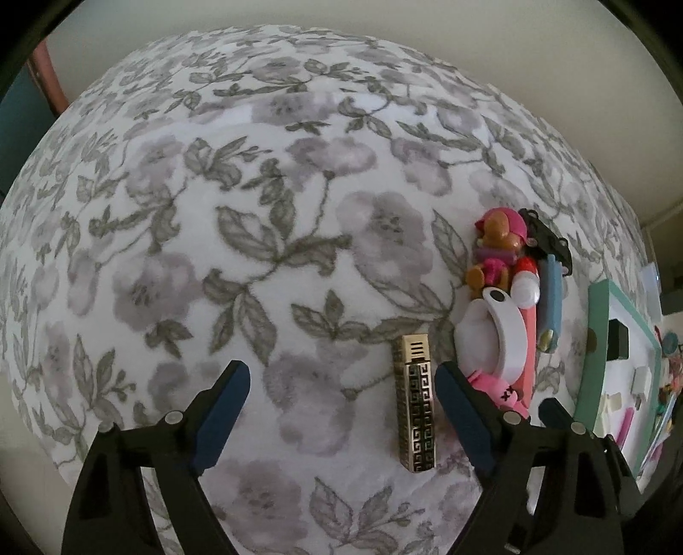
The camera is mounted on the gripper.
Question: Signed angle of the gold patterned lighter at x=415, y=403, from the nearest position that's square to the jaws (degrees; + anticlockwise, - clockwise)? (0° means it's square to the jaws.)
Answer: 5

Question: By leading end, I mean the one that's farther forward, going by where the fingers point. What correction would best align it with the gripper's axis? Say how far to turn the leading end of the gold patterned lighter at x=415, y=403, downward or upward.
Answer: turn it 59° downward

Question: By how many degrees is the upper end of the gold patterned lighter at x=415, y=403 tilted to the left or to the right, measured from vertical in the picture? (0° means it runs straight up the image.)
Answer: 4° to the left

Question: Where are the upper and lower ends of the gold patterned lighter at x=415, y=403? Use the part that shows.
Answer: x=409, y=334 and x=418, y=472

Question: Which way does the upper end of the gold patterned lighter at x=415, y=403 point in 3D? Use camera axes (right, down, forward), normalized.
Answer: (-0.08, -0.94, 0.33)

